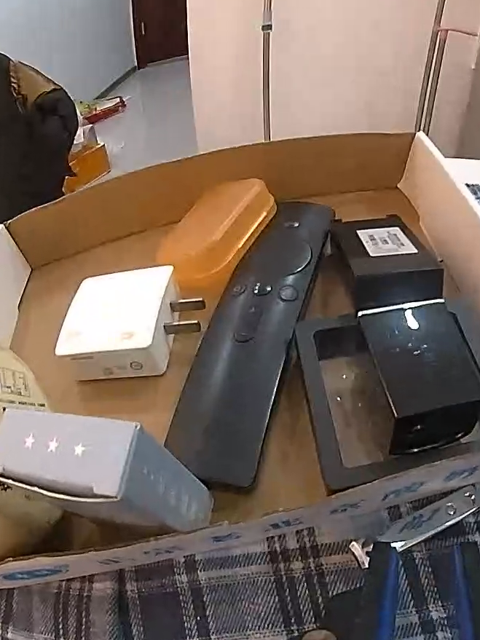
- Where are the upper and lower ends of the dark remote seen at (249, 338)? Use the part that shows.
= (313, 200) and (200, 483)
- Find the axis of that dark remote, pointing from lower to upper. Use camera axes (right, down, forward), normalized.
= (0.32, -0.76, 0.57)
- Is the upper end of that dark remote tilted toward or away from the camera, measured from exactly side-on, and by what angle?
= 37° away
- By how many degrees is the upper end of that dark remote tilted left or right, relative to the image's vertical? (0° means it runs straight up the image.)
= 22° right
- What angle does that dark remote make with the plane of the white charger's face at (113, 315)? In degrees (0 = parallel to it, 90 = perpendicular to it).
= 0°
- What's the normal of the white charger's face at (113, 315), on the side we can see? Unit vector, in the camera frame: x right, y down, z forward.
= (-0.16, -0.63, -0.76)
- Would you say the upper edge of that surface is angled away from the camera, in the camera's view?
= Yes
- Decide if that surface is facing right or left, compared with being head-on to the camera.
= Left
